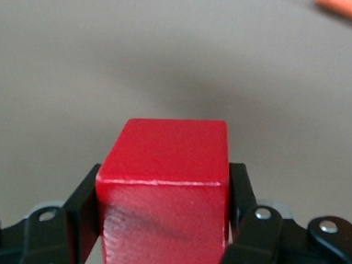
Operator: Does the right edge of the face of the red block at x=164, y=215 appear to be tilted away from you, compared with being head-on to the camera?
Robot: no
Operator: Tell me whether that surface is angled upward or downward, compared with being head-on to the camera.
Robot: down
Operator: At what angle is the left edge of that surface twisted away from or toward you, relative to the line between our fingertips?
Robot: 4 degrees away
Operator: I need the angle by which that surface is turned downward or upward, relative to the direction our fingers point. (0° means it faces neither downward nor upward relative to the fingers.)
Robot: 7 degrees down
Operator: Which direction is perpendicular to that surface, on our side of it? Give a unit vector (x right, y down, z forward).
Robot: (-0.11, 0.43, -0.89)
